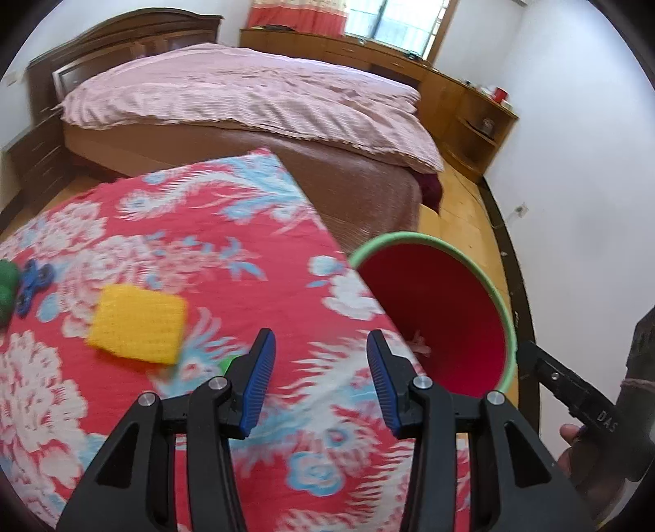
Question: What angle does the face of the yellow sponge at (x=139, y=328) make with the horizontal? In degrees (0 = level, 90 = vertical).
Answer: 3 deg

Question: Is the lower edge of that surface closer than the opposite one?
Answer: yes

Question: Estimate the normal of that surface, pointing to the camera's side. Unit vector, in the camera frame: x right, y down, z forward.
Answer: [0.24, -0.57, -0.79]

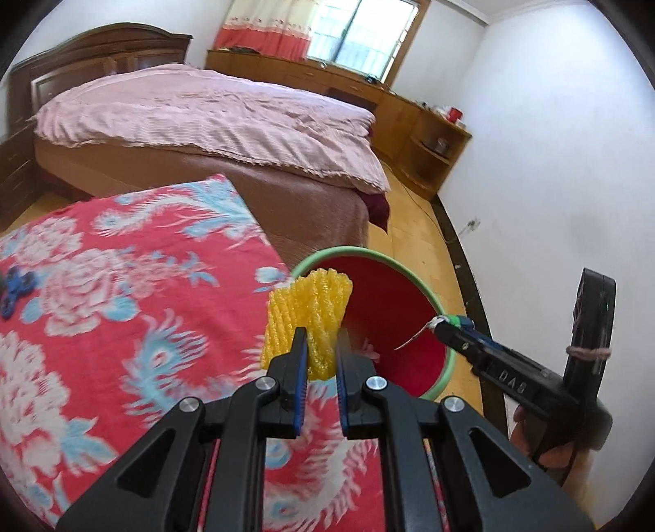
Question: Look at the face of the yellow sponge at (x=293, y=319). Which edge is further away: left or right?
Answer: the left edge

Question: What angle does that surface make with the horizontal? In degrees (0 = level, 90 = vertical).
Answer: 56 deg

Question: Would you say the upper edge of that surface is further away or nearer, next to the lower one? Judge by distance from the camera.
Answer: further away

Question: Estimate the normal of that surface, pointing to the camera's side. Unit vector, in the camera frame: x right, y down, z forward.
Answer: [-0.56, -0.38, -0.74]

